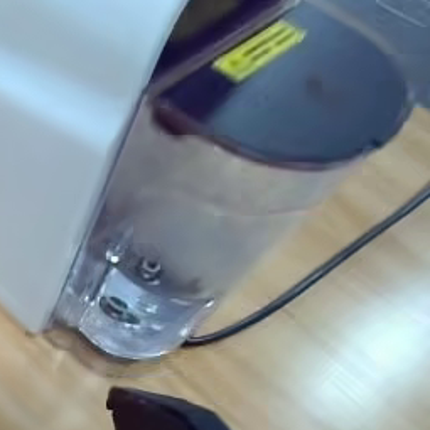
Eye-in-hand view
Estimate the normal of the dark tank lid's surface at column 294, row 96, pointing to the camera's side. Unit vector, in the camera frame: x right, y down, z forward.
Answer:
x=0.40, y=-0.66, z=-0.64
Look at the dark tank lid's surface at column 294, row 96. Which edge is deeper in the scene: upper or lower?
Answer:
The upper edge.
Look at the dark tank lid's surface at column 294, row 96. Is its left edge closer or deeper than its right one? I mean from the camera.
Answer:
Closer.
